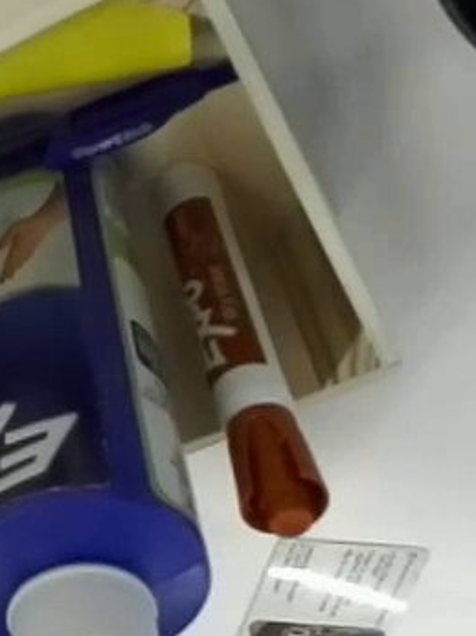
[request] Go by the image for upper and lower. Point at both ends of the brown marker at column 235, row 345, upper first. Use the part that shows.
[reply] column 177, row 163 and column 295, row 535
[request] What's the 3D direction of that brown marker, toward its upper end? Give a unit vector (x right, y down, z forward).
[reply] [-0.21, -0.68, 0.70]
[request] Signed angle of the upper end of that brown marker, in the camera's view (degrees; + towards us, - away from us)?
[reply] -45
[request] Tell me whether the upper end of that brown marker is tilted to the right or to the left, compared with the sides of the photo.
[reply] Left.
